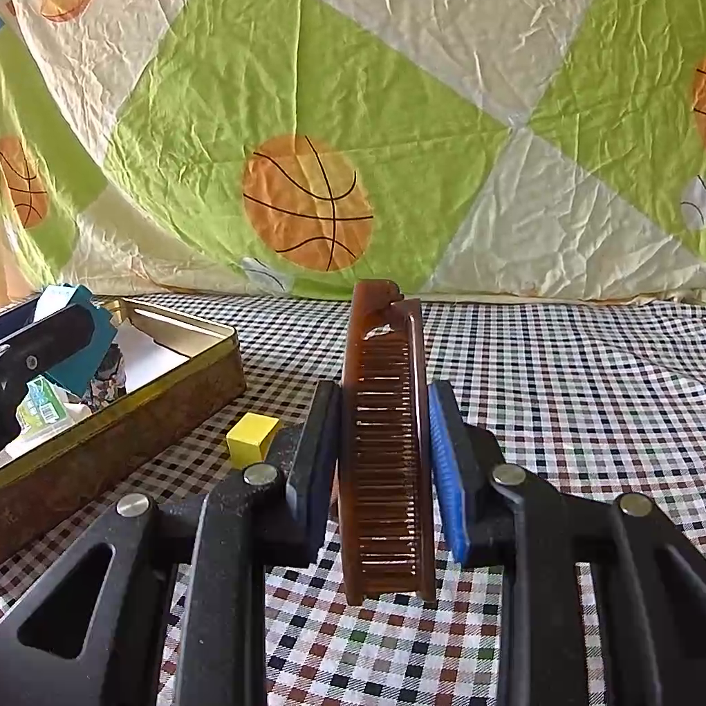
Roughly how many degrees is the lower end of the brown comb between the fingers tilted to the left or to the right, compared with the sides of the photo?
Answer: 1 degree right
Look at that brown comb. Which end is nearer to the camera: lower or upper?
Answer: Lower
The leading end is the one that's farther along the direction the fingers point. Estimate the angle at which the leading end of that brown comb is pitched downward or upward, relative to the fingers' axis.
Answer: 39 degrees up
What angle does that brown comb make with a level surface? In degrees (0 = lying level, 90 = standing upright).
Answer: 36 degrees
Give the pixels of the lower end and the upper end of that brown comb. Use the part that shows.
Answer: (387,605) and (383,280)
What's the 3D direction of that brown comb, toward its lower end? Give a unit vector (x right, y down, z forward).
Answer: (-0.03, 0.90, -0.44)
